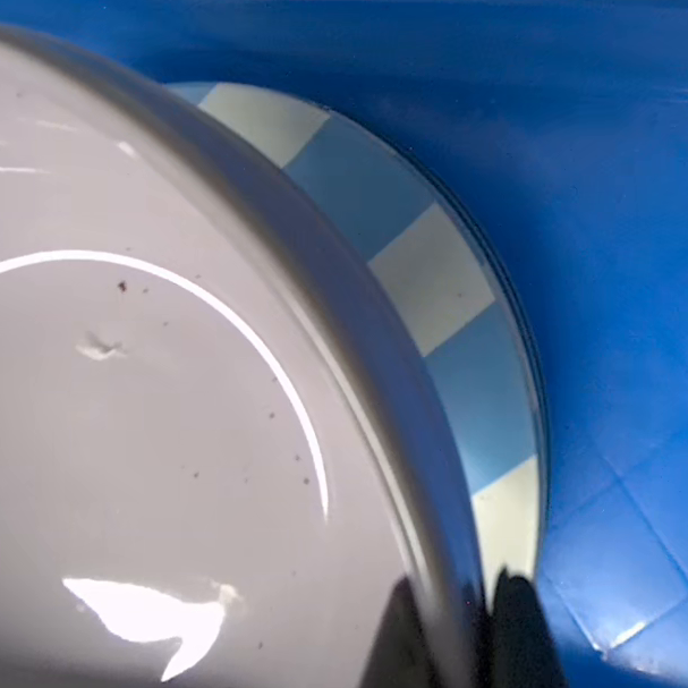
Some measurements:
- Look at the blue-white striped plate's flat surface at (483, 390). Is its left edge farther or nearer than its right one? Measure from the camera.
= Farther.
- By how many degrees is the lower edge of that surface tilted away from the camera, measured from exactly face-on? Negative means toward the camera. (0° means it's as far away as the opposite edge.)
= 11
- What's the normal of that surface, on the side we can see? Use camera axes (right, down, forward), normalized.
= [-0.42, 0.13, -0.90]
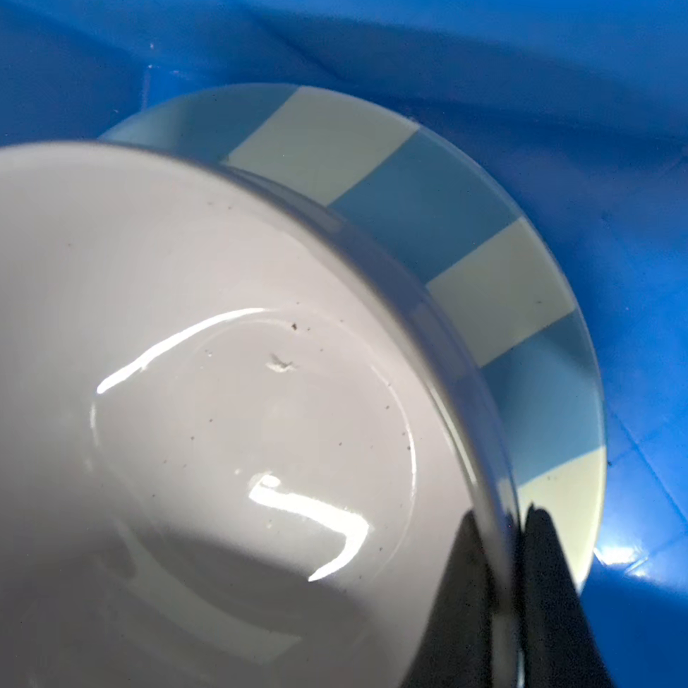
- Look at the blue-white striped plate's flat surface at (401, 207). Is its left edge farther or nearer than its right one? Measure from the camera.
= Farther.
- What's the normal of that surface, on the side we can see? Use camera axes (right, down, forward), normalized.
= [-0.42, 0.25, -0.87]
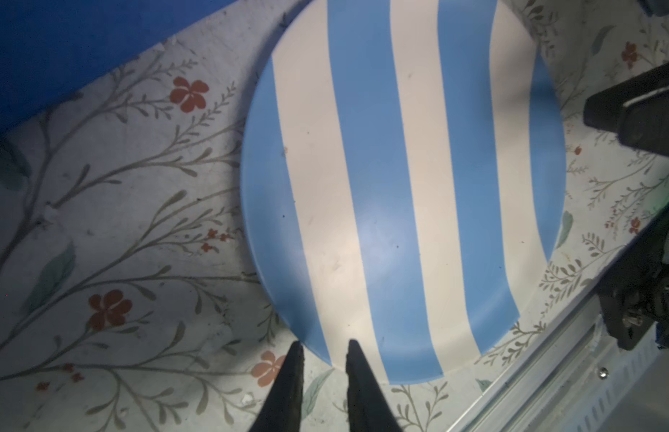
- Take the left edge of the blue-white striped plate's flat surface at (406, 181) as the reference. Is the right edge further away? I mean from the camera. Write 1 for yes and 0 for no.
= 1
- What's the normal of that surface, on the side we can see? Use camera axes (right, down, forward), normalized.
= [0.34, 0.09, -0.93]
